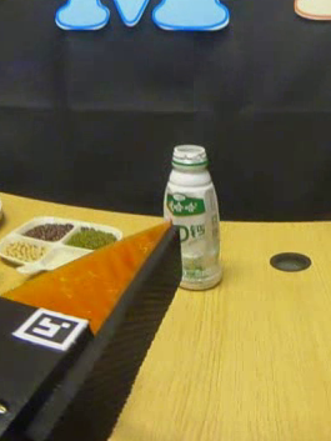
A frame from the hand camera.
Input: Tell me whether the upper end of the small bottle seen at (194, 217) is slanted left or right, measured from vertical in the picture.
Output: Left
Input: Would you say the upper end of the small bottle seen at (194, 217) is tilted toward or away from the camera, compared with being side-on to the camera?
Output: Toward the camera
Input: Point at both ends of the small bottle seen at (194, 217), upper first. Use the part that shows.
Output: (185, 145) and (206, 289)
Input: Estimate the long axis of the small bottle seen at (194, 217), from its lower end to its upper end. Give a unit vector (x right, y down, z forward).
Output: (-0.11, -0.93, -0.36)
